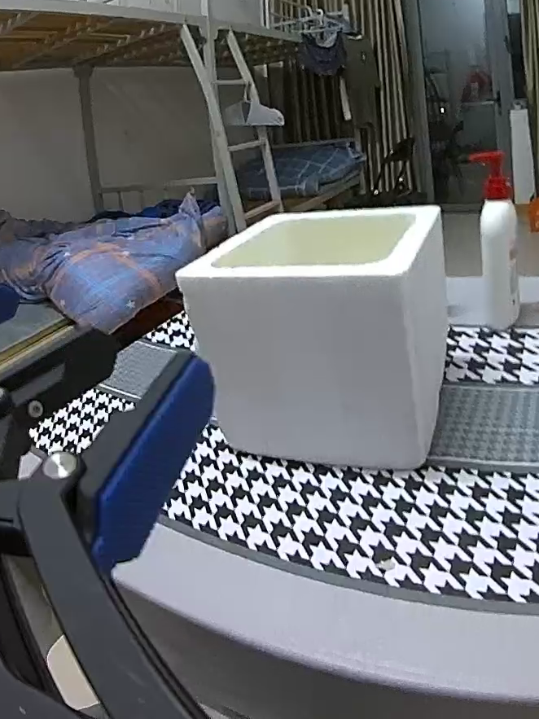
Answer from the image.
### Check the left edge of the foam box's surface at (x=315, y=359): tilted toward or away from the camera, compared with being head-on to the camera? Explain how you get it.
Normal (right, down, forward): (-0.43, 0.49, -0.76)
Result: away

